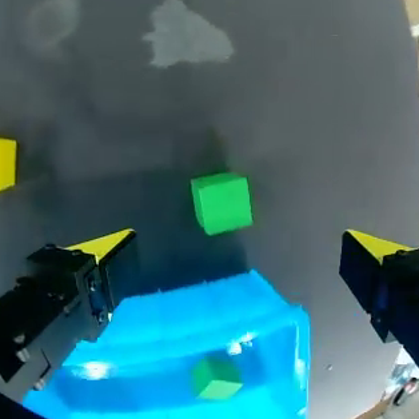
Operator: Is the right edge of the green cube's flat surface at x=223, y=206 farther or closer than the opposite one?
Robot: farther
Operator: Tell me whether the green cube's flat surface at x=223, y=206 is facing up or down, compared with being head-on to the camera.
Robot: down
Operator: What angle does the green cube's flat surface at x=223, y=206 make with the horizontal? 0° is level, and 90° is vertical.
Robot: 4 degrees
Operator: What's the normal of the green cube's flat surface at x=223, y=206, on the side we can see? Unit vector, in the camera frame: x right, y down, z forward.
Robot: x=0.17, y=0.31, z=-0.94
